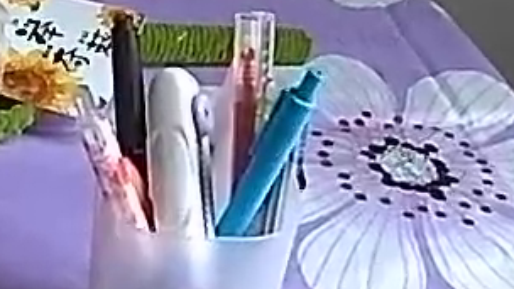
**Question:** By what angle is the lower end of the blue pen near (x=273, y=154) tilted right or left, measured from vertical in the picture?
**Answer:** Left by 27 degrees.

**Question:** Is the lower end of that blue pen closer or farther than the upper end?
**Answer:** Farther.

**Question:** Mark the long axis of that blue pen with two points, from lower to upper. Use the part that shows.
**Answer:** (x=229, y=240) and (x=315, y=67)

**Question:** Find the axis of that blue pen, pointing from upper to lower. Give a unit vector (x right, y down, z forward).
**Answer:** [-0.38, 0.78, 0.49]

